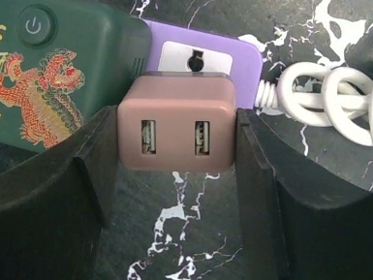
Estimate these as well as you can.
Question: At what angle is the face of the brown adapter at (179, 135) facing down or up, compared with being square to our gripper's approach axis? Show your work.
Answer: Normal (right, down, forward): x=-0.05, y=0.27, z=-0.96
Fingers: x=0.00, y=-0.86, z=0.51
Result: Up by 44 degrees.

